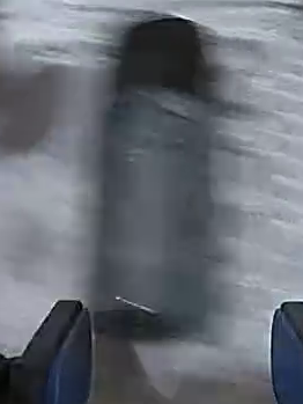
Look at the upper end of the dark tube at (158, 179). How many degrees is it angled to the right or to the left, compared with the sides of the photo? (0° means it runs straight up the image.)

2° right

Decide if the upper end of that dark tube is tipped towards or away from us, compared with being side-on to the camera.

away

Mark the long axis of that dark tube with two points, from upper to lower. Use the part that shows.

(165, 16) and (152, 341)

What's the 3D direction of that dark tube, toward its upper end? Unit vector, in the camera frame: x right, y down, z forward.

x=0.04, y=-0.90, z=0.44

